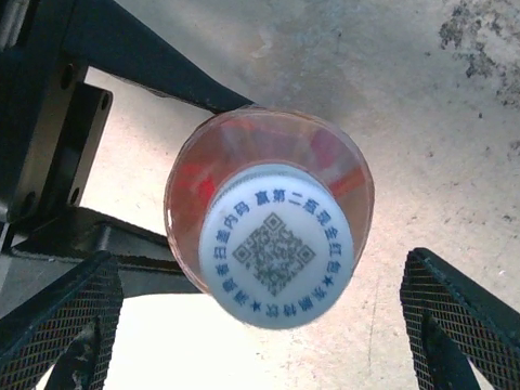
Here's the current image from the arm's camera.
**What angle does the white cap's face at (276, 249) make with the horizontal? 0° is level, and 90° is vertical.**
11°

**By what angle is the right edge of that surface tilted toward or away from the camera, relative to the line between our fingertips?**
1° toward the camera

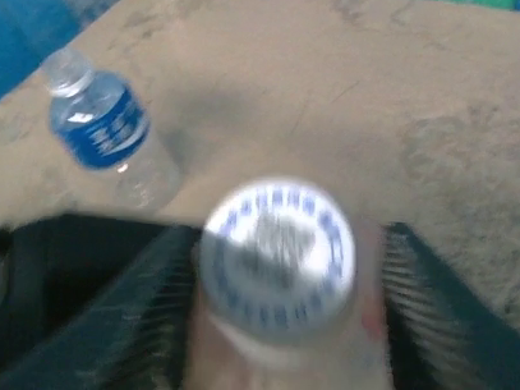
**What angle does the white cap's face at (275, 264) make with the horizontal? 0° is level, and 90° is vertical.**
15°

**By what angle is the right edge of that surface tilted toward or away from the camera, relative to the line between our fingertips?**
6° toward the camera

